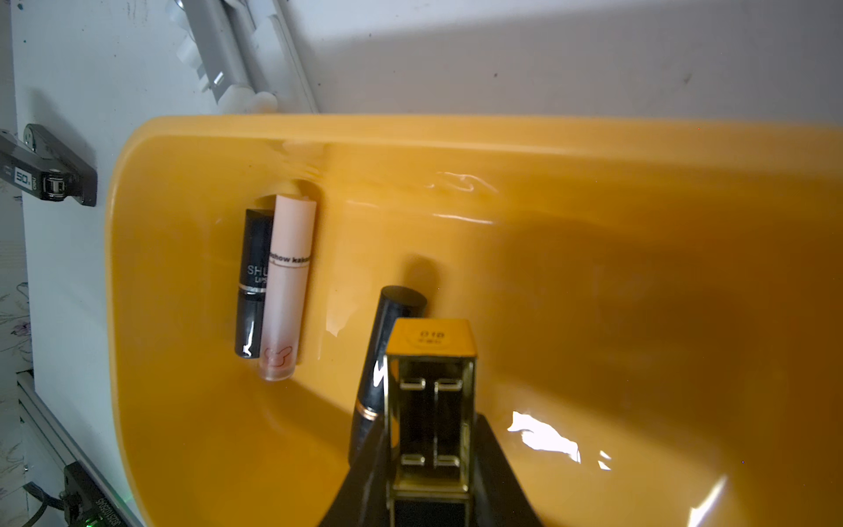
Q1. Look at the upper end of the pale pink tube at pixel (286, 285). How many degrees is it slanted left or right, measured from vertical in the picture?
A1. right by 7°

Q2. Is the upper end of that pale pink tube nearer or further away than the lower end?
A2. nearer

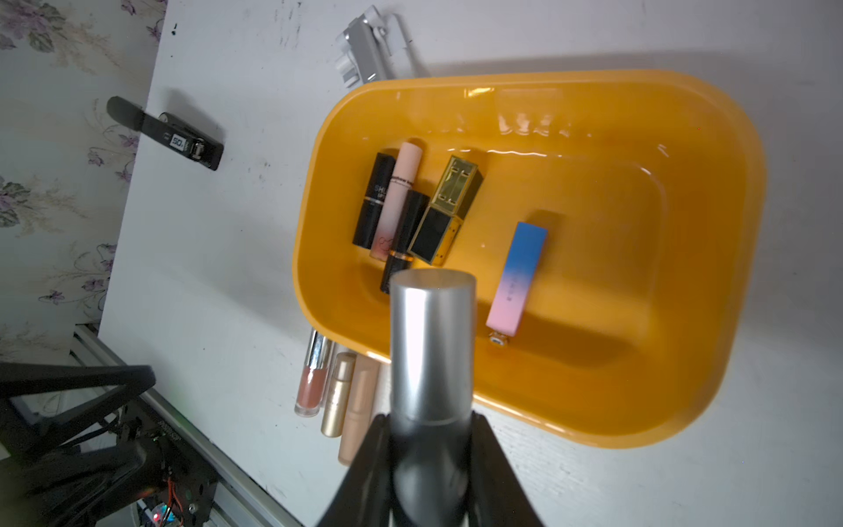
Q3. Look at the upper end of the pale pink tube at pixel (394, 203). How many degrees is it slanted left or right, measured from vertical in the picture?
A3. right by 17°

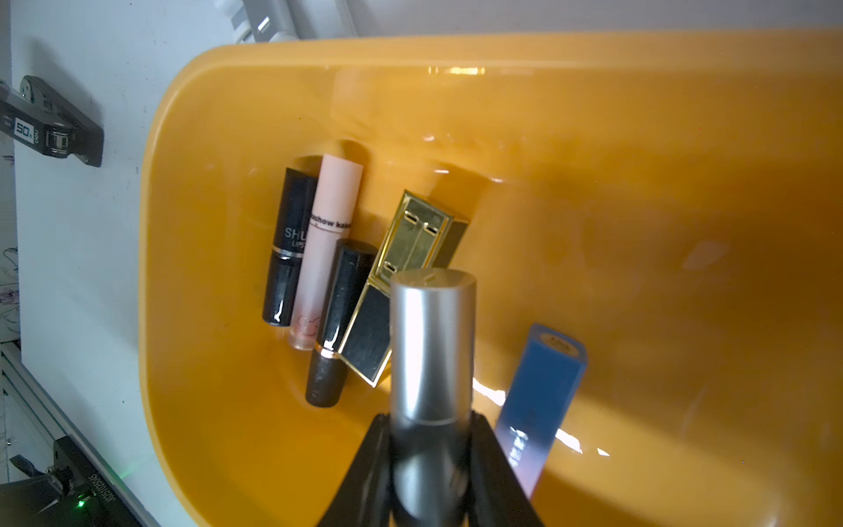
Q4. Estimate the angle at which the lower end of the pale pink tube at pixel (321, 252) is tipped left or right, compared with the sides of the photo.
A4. left by 15°

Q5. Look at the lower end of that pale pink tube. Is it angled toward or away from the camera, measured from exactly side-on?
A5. away

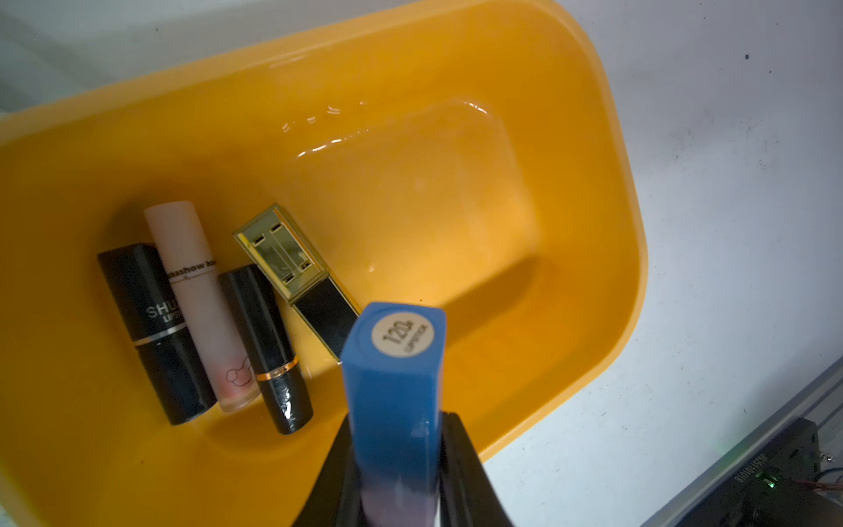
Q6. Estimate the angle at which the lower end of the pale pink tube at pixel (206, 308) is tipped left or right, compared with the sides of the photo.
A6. right by 20°

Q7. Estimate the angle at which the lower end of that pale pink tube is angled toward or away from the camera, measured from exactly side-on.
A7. away by 7°

